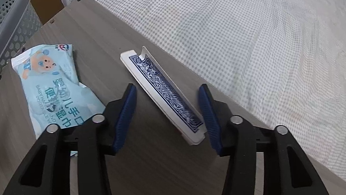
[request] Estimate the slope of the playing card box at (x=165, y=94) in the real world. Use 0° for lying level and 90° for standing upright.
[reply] 3°
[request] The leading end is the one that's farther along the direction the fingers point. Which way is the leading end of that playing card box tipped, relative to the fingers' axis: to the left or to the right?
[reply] to the left
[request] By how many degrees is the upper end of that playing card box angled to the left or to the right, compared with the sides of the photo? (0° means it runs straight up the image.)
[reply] 38° to the left
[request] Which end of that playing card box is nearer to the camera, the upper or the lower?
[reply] the lower end
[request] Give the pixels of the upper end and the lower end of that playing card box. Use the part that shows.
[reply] (x=129, y=47) and (x=203, y=140)
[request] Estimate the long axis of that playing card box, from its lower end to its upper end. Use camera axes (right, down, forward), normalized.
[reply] [-0.61, -0.76, 0.22]
